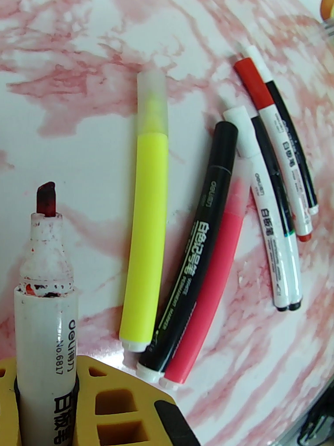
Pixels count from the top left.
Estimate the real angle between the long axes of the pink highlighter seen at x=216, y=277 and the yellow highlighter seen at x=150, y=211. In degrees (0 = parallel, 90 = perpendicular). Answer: 18°
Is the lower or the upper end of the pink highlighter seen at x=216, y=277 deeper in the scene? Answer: The upper end
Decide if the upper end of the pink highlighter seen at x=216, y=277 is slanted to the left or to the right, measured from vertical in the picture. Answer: To the right
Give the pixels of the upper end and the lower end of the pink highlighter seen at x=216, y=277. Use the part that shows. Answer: x=243, y=159 and x=169, y=389
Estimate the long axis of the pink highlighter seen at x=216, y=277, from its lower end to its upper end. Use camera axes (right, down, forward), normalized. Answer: x=0.31, y=-0.91, z=0.27
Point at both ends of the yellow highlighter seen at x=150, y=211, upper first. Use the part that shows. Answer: x=150, y=70 and x=131, y=351
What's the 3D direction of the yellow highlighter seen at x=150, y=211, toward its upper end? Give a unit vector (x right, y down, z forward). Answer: x=0.08, y=-0.99, z=0.09
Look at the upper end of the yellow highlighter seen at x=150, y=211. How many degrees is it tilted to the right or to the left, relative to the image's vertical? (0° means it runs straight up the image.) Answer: To the right by 4°
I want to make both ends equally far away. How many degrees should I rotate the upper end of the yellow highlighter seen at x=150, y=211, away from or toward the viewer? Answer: Turn it toward the viewer by 9°
